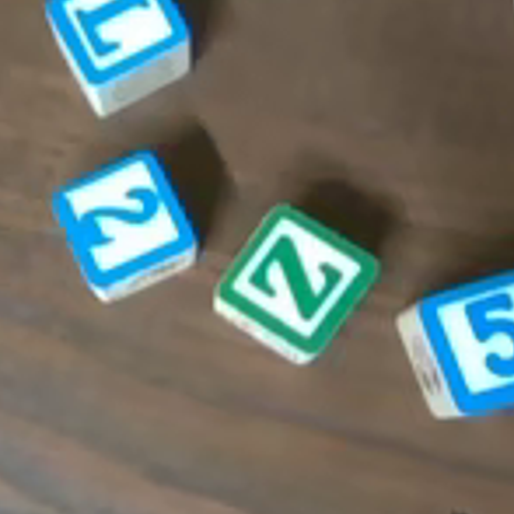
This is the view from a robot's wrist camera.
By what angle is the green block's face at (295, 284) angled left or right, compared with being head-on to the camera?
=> Right by 5°
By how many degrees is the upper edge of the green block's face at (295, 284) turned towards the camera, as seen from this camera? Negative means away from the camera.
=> -9
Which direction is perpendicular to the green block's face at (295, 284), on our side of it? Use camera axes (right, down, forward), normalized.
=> (0.05, -0.18, -0.98)
